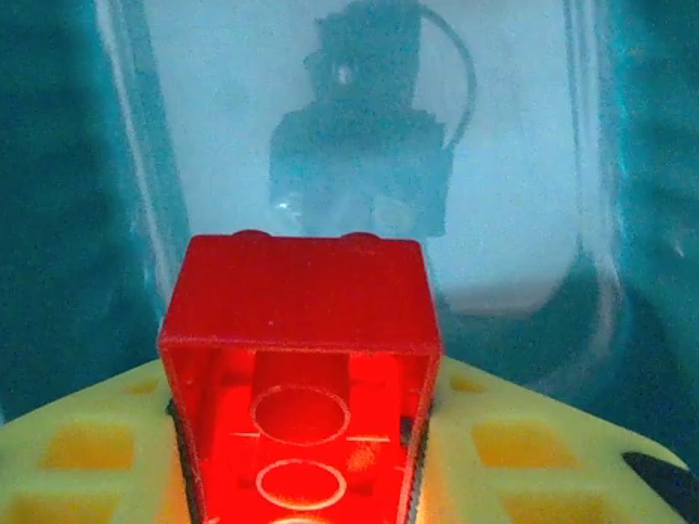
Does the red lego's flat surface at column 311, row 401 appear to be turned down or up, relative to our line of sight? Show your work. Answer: Normal (right, down, forward): x=-0.05, y=0.52, z=-0.85
Result: down
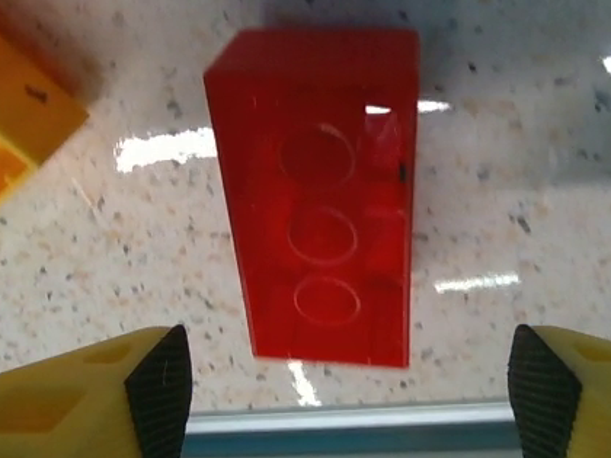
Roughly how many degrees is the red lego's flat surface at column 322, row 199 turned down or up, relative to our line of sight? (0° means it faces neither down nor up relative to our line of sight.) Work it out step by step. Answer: Normal (right, down, forward): x=-0.17, y=0.63, z=-0.76
Result: 37 deg down
